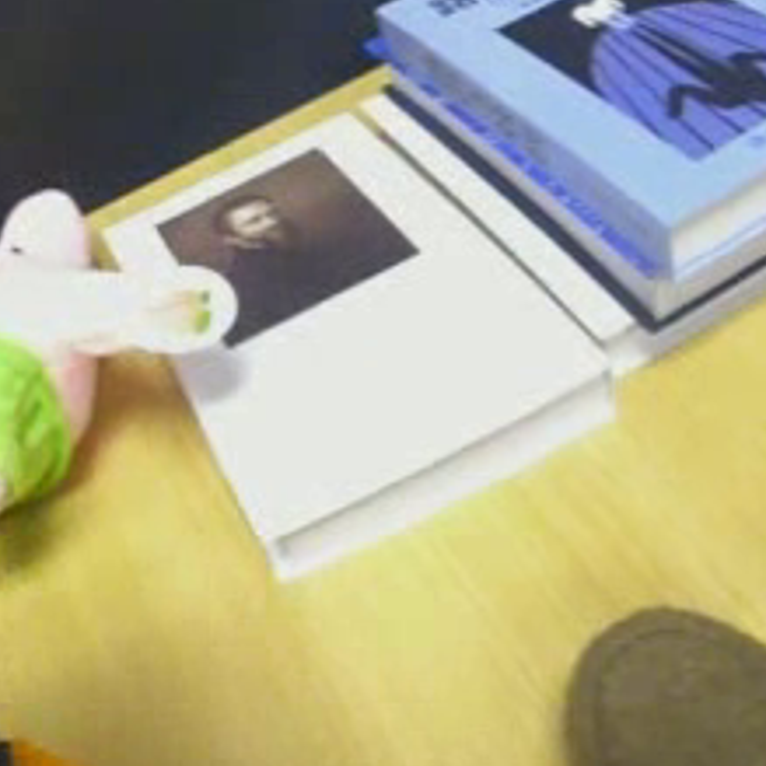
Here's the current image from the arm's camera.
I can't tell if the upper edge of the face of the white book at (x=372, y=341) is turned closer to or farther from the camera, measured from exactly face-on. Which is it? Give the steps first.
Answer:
Normal (right, down, forward): (-0.22, -0.63, -0.74)
Result: farther
